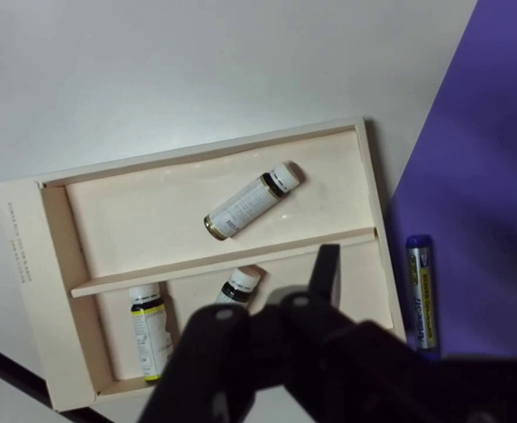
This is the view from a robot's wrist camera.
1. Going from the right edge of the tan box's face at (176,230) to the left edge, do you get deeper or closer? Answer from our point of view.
Deeper.
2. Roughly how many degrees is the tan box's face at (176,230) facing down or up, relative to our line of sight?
7° down.
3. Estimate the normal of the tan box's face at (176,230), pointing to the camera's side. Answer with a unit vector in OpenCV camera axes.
(-0.26, 0.07, -0.96)
